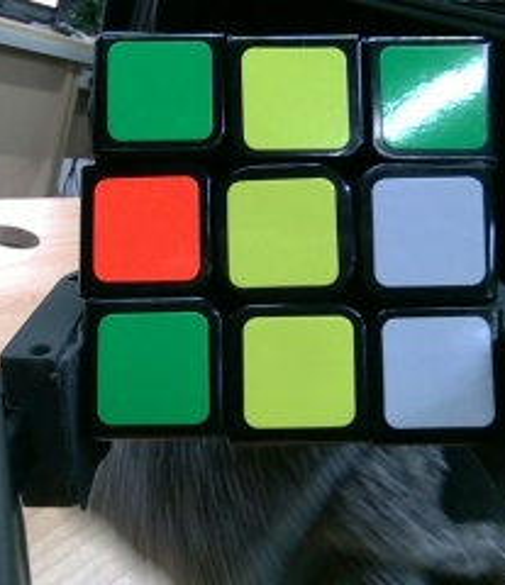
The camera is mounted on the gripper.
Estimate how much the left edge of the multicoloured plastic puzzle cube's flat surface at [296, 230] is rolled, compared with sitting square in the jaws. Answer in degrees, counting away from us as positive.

5

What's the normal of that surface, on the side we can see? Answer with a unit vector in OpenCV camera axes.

[-0.02, -0.02, -1.00]

